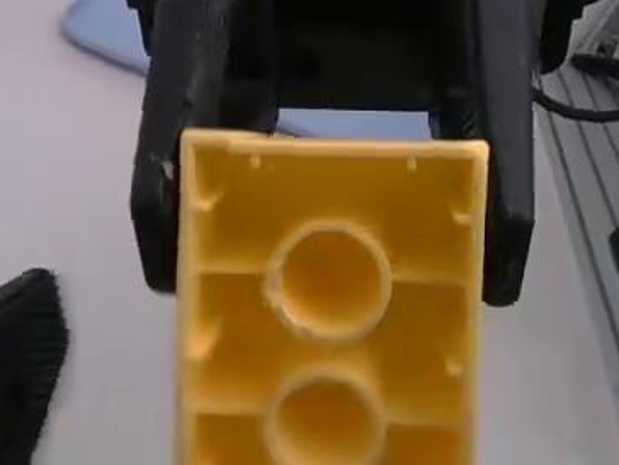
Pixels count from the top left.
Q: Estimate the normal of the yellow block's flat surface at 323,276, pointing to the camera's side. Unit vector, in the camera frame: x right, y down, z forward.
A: [-0.09, 0.13, -0.99]
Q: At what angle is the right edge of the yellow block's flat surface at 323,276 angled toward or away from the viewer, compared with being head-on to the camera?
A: Toward by 4°
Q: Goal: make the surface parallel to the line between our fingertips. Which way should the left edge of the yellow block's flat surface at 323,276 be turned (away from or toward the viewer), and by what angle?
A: Turn it toward the viewer by 1°
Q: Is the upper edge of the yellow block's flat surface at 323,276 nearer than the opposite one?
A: Yes
